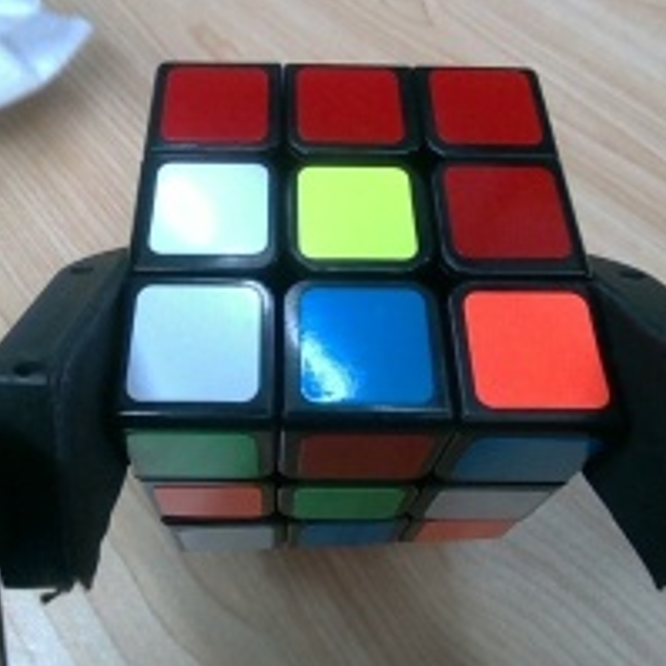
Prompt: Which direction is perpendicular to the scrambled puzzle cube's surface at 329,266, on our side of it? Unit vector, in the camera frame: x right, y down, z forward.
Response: (0.09, -0.44, -0.89)

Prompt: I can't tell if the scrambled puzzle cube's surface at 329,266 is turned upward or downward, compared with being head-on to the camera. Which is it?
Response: Upward.

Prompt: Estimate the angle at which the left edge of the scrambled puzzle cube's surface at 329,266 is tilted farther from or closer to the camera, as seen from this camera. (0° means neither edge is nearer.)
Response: Closer to the camera by 6 deg.

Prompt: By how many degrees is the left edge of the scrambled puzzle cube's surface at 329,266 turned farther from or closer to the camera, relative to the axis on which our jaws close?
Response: Closer to the camera by 1 deg.

